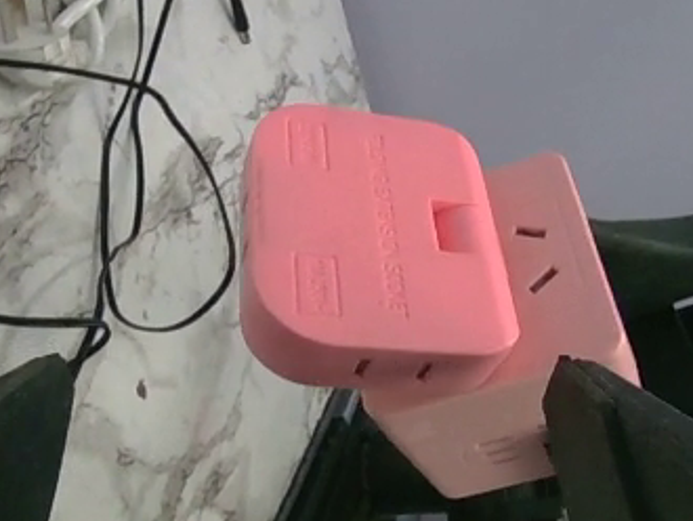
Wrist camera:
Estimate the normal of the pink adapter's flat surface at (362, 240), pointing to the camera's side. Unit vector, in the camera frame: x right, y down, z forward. (0.26, -0.55, -0.79)
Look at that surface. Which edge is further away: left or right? The right edge
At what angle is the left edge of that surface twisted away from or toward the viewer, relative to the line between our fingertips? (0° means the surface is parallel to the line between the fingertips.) Toward the viewer by 16 deg
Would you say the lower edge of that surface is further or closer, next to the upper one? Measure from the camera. Closer
